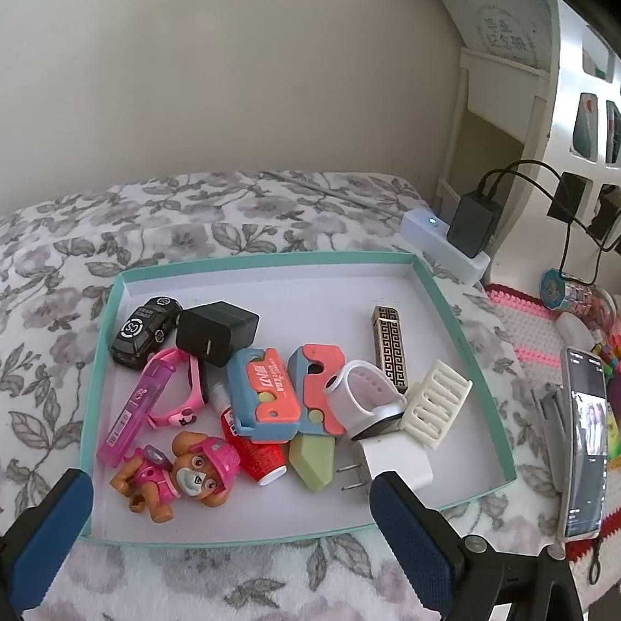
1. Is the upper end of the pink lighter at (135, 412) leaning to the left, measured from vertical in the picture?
No
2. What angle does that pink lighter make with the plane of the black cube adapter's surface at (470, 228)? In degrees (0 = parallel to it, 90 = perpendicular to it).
64°
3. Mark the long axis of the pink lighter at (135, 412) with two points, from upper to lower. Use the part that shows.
(164, 360) and (106, 464)
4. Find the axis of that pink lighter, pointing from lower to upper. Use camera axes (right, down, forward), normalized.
x=0.37, y=-0.78, z=0.50
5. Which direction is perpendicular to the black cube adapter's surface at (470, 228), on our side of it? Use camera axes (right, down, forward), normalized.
x=-0.70, y=0.47, z=-0.54
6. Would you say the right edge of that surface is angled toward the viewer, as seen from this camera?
Yes
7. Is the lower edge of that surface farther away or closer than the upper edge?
Farther away
